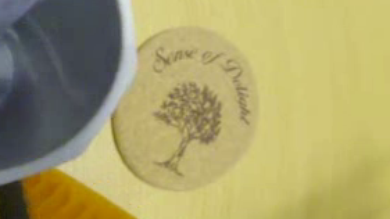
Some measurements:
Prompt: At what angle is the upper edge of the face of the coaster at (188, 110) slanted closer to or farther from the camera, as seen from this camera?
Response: closer to the camera by 1°

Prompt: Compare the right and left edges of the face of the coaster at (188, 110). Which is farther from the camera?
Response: the right edge

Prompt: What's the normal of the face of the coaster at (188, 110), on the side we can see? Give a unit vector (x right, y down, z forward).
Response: [0.59, 0.01, -0.81]

